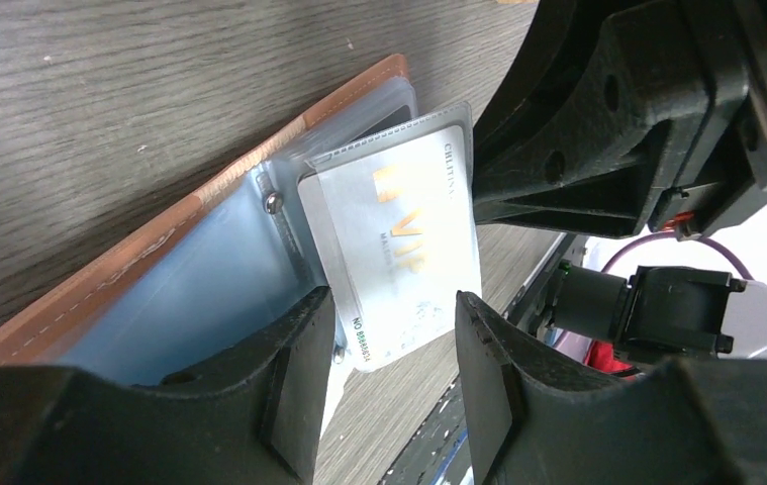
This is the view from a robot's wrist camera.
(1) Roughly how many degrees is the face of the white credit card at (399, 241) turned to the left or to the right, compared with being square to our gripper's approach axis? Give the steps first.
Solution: Normal (right, down, forward): x=0.38, y=0.44, z=-0.81
Fingers: x=0.03, y=-0.76, z=0.65
Result: 26 degrees right
